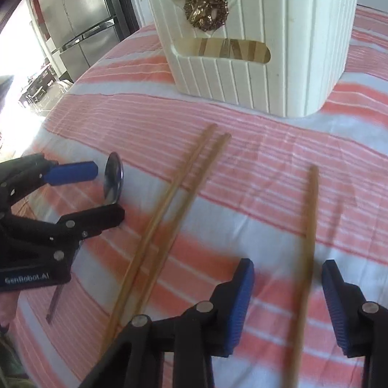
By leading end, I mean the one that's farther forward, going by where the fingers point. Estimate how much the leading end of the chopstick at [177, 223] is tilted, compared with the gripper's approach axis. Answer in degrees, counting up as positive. 50
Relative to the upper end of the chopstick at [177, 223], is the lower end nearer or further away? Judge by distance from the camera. nearer
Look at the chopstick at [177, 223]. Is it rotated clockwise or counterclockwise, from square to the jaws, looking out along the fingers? clockwise
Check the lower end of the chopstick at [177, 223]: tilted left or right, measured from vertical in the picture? left
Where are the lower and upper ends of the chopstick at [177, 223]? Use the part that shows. [138, 317] and [228, 133]
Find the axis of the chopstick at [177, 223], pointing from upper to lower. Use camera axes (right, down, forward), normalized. (-0.47, 0.84, -0.27)
